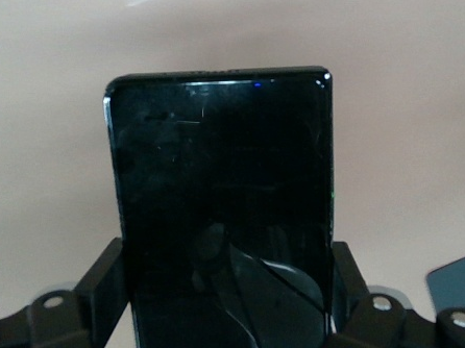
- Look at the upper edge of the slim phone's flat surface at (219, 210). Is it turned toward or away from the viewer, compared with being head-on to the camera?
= toward the viewer
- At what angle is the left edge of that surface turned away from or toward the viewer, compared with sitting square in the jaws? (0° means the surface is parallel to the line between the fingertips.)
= 2° away from the viewer
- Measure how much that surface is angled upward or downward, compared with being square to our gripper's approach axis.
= 5° downward
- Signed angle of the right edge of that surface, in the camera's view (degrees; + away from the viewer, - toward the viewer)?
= -8
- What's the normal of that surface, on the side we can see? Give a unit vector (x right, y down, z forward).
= [-0.09, 0.34, -0.94]
